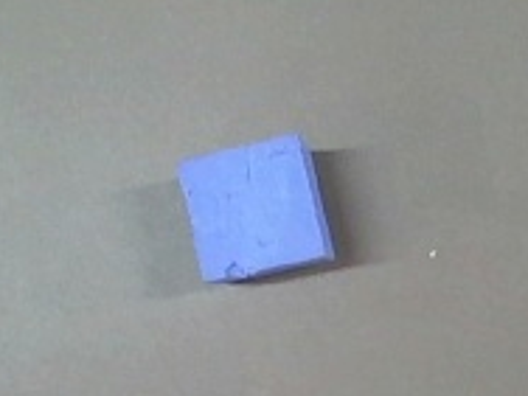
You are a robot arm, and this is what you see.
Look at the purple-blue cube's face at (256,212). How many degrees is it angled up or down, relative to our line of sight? 3 degrees up
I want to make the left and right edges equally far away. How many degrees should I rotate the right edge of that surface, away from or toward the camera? turn it 4 degrees away from the camera
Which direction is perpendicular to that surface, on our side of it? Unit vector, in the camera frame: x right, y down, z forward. (-0.07, -0.06, -1.00)
